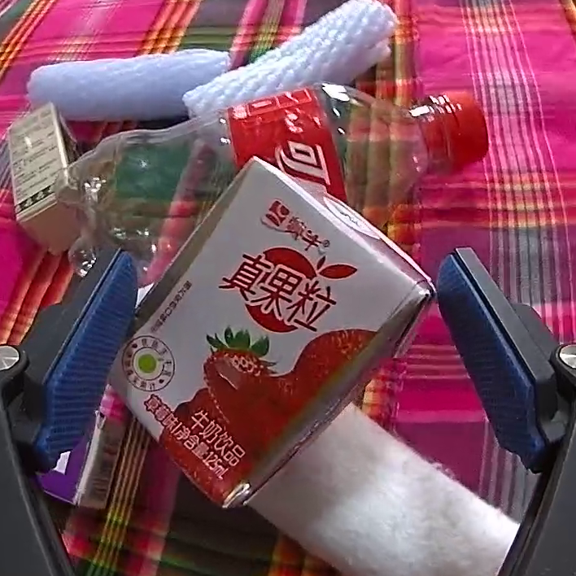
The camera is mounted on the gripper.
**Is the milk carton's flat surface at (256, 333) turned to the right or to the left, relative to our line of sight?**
to the left

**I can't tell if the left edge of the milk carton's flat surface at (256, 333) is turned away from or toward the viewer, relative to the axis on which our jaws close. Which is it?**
away from the viewer

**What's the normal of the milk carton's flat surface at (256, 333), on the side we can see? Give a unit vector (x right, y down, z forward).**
[-0.29, 0.04, -0.96]

